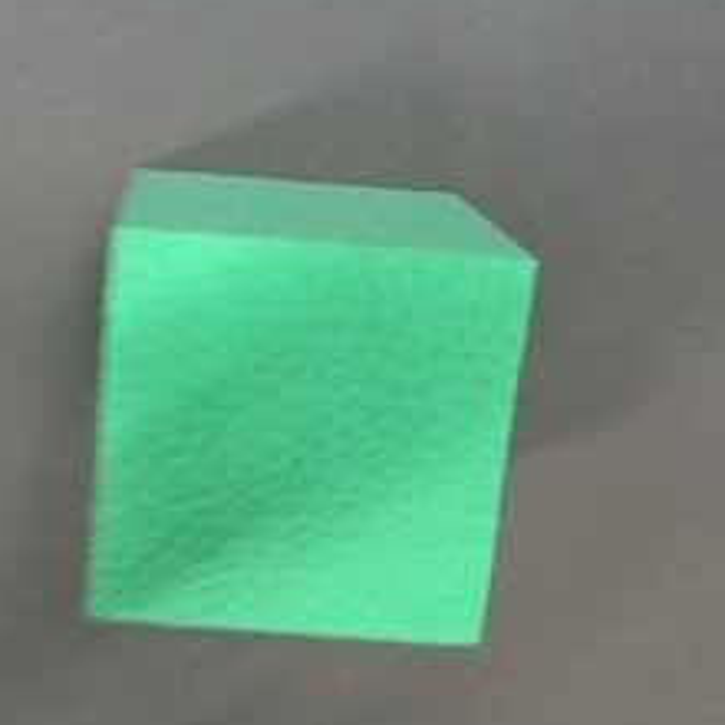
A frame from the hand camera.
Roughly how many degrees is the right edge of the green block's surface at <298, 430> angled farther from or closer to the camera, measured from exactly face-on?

Farther by 2°.

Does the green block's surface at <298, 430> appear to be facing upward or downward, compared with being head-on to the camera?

Down.

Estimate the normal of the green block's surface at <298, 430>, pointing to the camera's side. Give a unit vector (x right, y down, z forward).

(0.08, 0.27, -0.96)

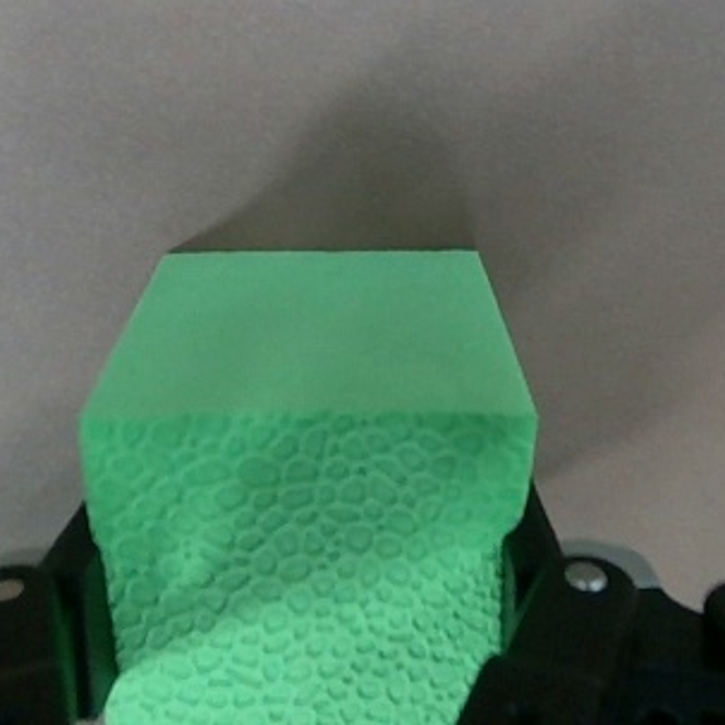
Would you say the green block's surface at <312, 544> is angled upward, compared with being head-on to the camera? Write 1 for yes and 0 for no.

0

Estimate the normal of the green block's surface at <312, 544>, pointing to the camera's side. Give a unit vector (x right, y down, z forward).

(0.04, 0.40, -0.92)

